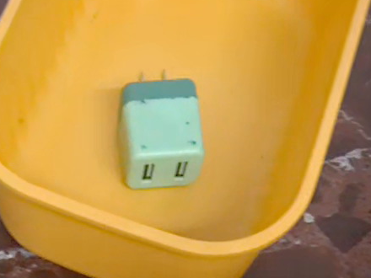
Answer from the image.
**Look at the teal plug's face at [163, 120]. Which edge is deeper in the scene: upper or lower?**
upper

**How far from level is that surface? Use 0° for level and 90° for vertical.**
3°

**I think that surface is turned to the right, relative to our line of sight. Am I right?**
yes

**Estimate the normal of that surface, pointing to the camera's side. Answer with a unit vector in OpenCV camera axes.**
x=0.19, y=-0.64, z=-0.75

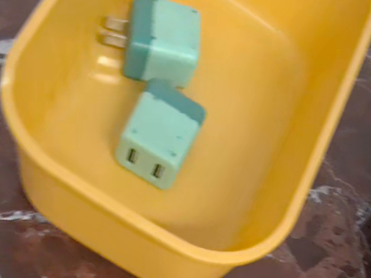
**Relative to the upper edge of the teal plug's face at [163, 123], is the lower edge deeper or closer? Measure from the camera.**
closer

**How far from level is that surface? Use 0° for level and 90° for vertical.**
3°

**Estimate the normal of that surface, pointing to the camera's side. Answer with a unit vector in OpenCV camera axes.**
x=0.30, y=-0.59, z=-0.75

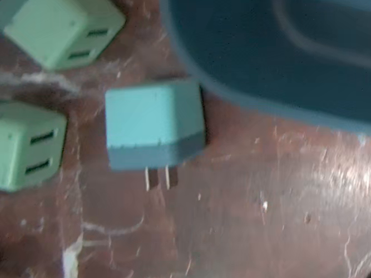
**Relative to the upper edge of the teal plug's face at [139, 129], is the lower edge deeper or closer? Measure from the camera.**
deeper

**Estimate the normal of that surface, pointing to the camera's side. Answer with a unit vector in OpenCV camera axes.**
x=-0.66, y=0.23, z=-0.71

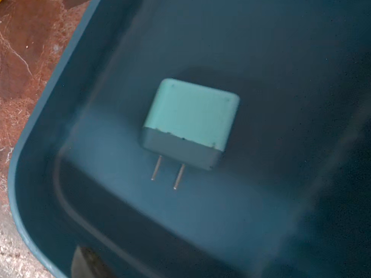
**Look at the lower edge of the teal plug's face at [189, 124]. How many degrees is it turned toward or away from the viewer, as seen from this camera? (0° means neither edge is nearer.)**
toward by 5°

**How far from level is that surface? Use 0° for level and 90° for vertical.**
1°

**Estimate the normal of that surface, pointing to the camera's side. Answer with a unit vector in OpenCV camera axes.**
x=0.19, y=-0.05, z=-0.98

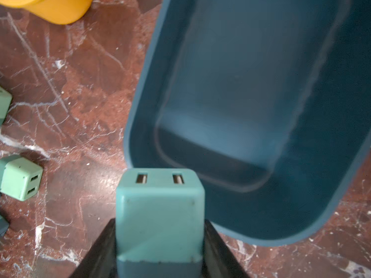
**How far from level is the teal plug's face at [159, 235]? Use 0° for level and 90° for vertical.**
9°

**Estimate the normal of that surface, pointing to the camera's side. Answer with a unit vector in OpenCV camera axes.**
x=0.14, y=0.18, z=-0.97

